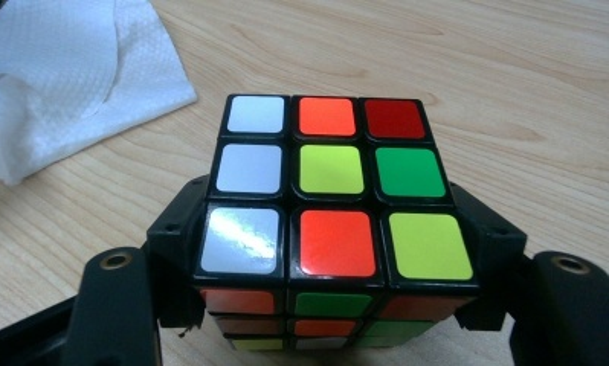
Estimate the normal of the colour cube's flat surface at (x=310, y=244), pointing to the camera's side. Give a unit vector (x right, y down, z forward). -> x=0.07, y=-0.56, z=-0.83
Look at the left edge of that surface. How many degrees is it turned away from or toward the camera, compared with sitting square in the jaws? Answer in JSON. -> {"direction": "none", "degrees": 0}
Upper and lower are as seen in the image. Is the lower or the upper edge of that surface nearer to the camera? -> the lower edge
